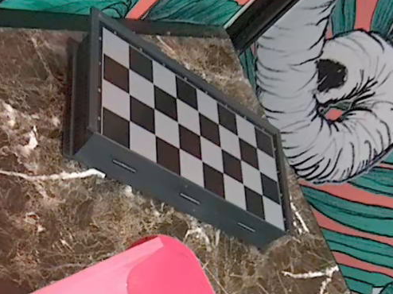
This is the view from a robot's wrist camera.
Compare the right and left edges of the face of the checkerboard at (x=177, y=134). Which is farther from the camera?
the right edge
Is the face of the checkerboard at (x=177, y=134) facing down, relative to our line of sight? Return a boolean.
false
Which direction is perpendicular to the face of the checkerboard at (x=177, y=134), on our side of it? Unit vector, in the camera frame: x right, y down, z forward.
x=0.69, y=-0.50, z=-0.52
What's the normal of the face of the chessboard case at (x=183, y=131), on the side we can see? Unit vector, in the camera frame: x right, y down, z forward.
x=0.69, y=-0.50, z=-0.52
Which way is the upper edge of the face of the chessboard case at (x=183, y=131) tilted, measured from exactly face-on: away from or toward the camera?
away from the camera
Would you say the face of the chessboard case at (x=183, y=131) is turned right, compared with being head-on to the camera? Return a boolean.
true
